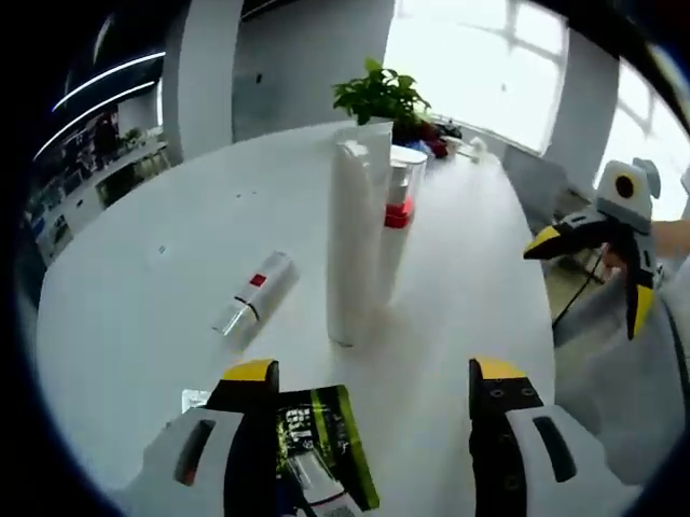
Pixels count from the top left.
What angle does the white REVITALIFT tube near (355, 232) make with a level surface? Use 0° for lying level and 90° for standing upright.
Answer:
89°.
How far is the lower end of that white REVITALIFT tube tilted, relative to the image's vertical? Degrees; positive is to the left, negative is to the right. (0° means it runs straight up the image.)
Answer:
6
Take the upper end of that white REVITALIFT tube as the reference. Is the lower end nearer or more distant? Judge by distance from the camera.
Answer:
More distant.
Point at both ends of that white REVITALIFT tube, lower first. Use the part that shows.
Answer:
(345, 345) and (367, 120)
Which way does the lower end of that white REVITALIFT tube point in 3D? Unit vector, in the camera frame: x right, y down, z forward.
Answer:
x=-0.05, y=0.77, z=0.64
